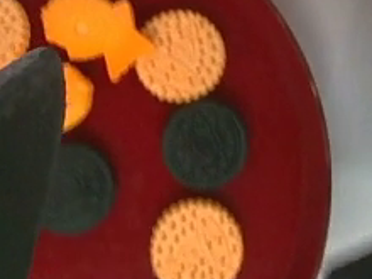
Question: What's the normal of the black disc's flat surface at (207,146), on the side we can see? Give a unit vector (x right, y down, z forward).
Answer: [0.00, 0.08, -1.00]

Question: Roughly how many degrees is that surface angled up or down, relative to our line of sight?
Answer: down by 5 deg

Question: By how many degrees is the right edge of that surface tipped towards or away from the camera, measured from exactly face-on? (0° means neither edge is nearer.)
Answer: away from the camera by 2 deg

